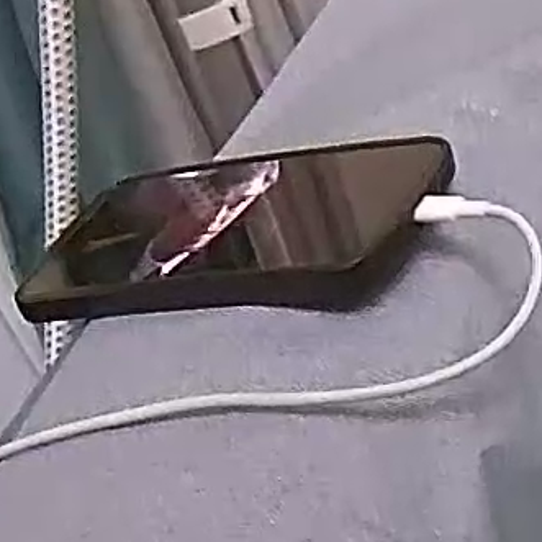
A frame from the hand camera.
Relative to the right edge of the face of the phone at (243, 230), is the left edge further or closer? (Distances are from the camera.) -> Further
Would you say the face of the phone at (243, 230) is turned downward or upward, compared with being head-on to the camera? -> Upward
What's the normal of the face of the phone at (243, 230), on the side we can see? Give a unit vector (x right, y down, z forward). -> [-0.37, -0.79, -0.49]
